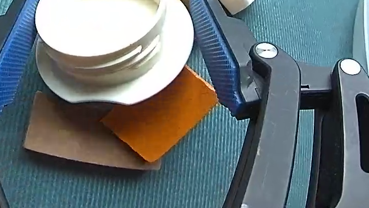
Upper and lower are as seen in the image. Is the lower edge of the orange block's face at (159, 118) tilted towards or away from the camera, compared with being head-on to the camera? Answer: Away.
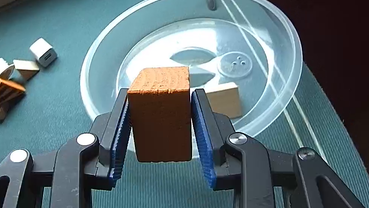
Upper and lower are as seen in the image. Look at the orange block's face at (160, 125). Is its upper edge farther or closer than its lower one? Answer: Closer.
